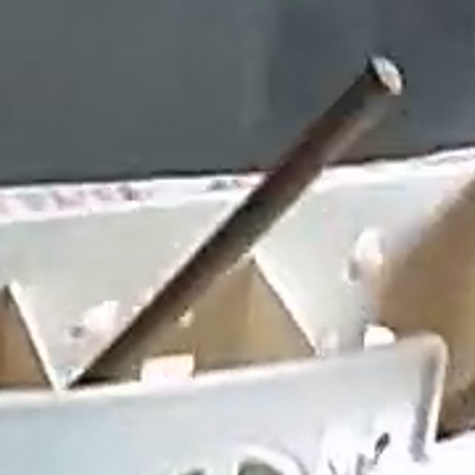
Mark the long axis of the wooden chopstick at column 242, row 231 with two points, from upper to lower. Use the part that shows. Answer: column 393, row 63 and column 86, row 395
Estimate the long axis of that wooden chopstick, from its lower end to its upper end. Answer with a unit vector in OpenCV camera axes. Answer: (0.59, -0.63, -0.51)
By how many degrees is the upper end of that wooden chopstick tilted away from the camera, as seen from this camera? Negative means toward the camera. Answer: -31
